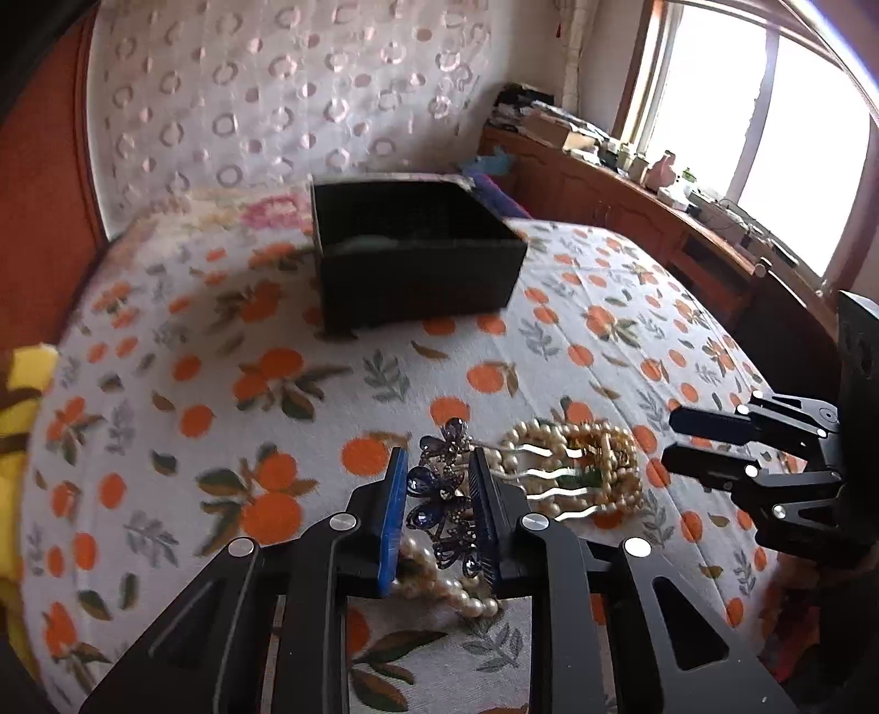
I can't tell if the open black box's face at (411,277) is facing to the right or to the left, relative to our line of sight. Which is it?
To the right
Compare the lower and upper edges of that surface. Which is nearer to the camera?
The upper edge
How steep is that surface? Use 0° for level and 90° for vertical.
89 degrees
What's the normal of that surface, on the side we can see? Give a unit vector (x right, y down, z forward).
(0.34, 0.73, -0.60)
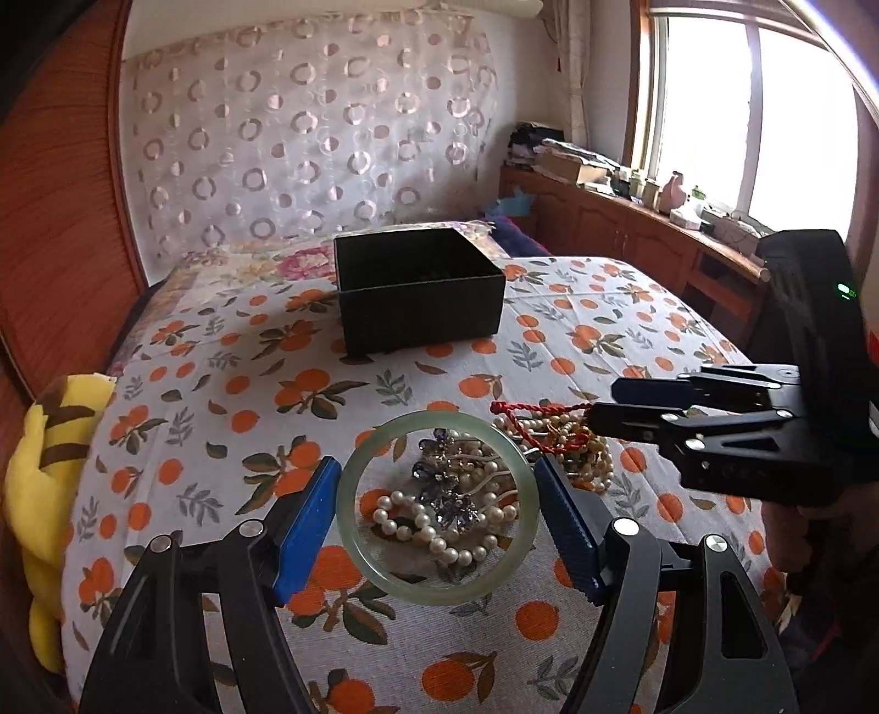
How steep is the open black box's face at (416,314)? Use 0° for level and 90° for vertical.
89 degrees
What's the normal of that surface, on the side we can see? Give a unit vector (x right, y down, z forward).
(0.29, 0.62, -0.73)
